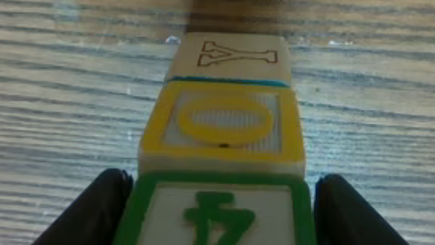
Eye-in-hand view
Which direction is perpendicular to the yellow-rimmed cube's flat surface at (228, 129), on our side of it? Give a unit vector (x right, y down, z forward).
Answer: x=0.01, y=-0.86, z=-0.51
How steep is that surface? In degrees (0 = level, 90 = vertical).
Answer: 89 deg
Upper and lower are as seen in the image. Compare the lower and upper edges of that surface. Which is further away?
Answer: upper
